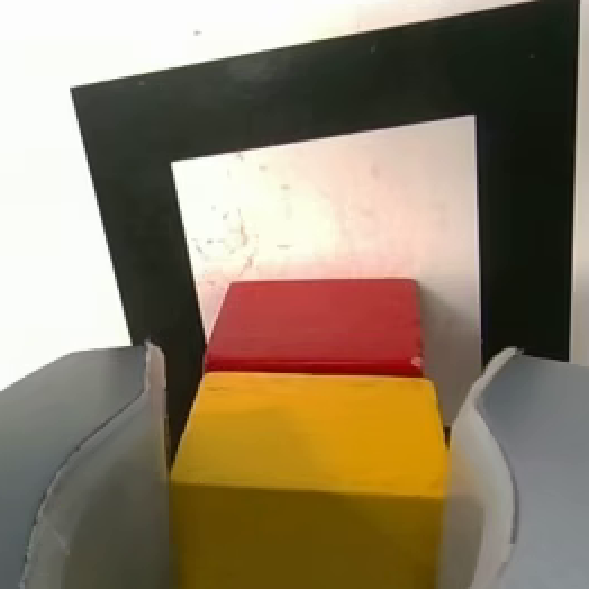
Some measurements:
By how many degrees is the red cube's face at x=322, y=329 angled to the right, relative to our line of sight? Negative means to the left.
-3
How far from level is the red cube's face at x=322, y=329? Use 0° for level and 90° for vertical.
88°
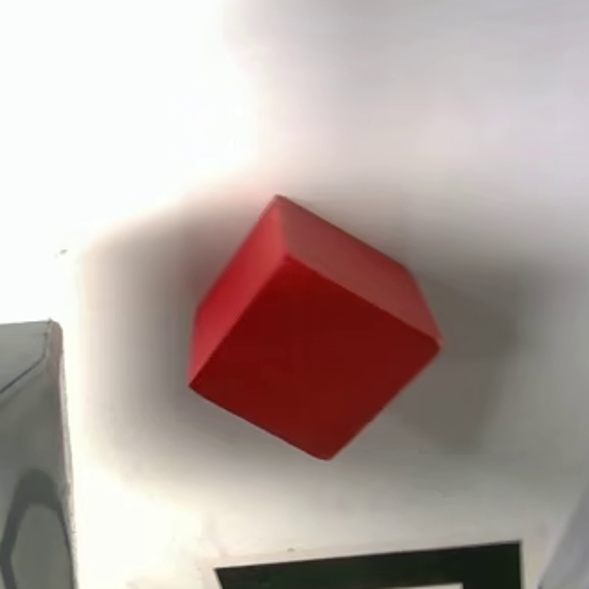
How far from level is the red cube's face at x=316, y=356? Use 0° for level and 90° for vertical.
1°
